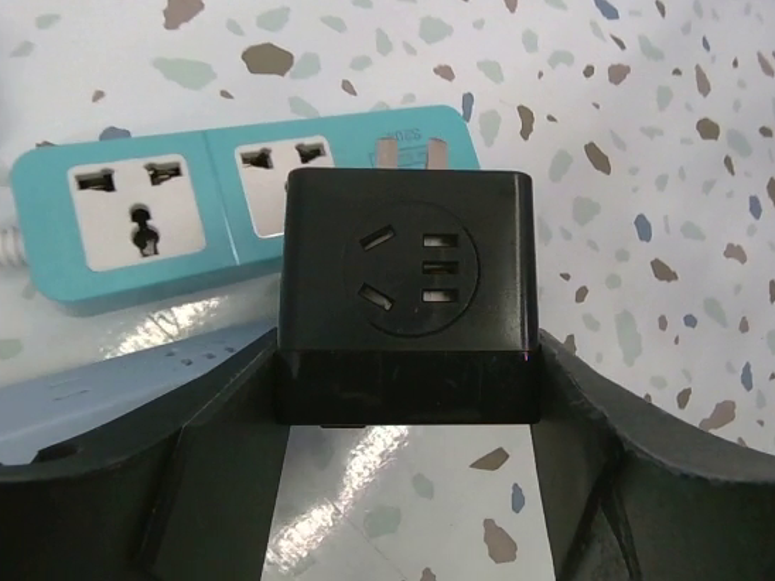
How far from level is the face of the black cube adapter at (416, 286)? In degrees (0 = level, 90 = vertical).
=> 20 degrees
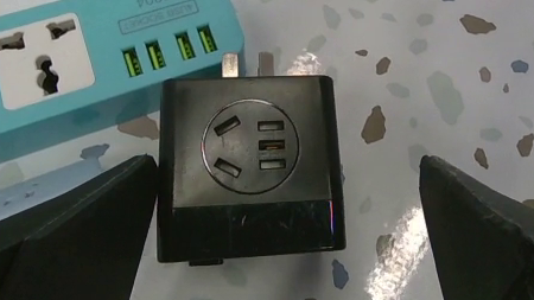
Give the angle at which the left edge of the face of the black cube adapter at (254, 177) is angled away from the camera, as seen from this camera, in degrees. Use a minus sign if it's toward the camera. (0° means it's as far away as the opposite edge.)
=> -2
